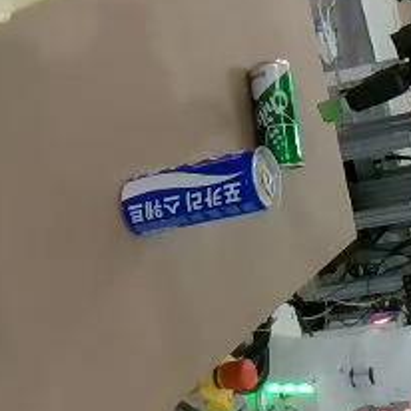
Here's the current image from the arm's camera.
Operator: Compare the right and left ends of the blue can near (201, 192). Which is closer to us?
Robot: right
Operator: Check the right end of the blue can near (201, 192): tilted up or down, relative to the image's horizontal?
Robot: up
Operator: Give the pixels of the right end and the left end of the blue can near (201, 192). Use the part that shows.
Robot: (281, 176) and (121, 208)
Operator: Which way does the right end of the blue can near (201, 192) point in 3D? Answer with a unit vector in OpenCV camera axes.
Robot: x=0.89, y=-0.16, z=-0.42
